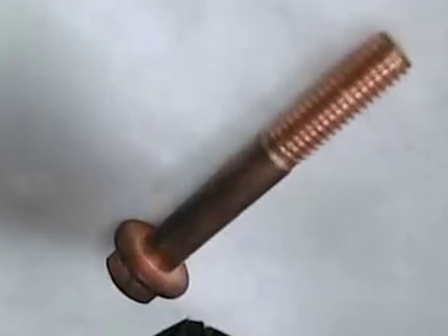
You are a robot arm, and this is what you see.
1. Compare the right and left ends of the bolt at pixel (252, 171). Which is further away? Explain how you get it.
Ends: left (119, 290); right (396, 42)
Axis, right to left (right, down, forward): (-0.69, 0.63, 0.36)
Result: Left
